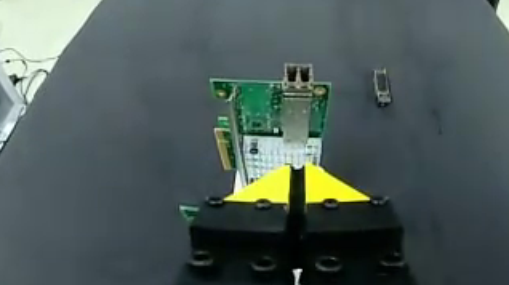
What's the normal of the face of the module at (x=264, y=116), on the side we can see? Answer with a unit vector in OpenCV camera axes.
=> x=-0.37, y=0.63, z=-0.68
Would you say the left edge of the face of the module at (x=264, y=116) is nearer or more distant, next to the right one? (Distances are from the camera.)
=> More distant
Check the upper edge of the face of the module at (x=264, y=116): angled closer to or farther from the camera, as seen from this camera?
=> Closer
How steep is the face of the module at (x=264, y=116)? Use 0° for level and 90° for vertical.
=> 76 degrees
